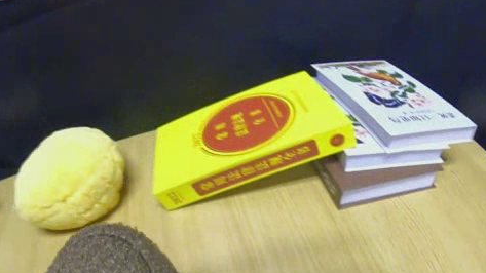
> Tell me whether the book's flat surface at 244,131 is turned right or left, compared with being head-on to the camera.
Left.
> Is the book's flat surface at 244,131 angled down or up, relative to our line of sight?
Up.
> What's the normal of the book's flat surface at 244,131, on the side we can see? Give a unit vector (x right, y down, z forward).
(-0.37, -0.73, -0.58)
